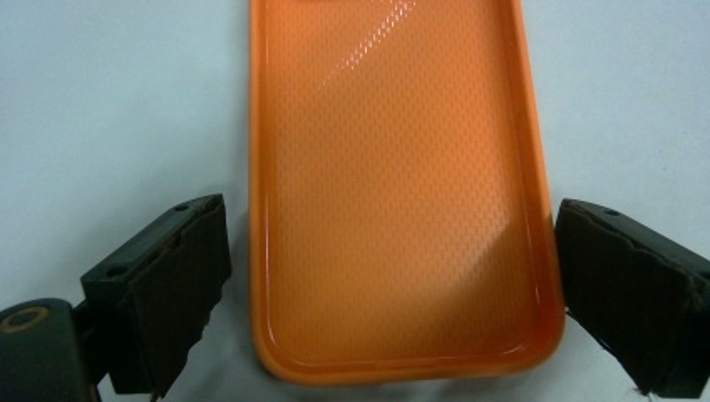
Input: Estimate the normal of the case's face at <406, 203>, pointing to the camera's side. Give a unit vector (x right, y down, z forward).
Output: [0.01, -0.18, -0.98]
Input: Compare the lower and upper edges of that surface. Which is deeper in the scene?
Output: the upper edge
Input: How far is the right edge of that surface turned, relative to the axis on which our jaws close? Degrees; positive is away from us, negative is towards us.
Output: 0
